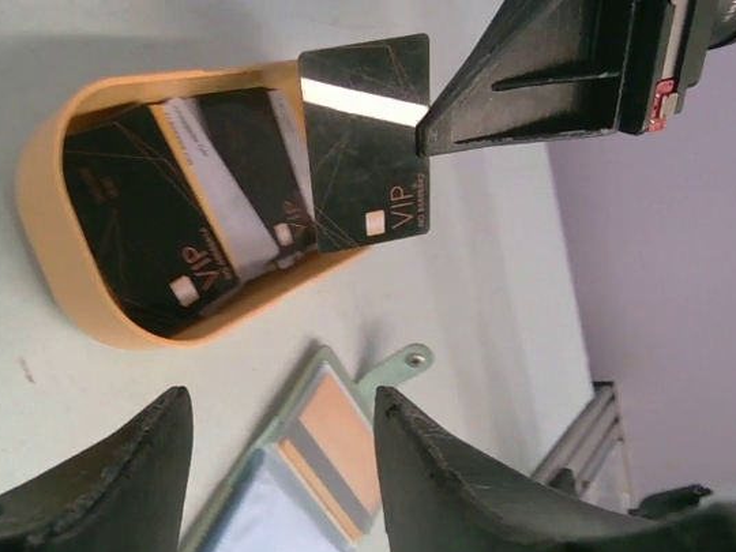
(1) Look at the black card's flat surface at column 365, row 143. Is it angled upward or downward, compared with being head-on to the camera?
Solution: down
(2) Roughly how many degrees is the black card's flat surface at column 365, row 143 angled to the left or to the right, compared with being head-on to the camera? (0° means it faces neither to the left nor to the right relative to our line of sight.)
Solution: right by 19°
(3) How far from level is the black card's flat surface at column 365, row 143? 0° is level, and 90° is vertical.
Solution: 47°
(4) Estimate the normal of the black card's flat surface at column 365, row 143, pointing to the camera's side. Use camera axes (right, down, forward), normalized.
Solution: [0.31, 0.41, -0.86]
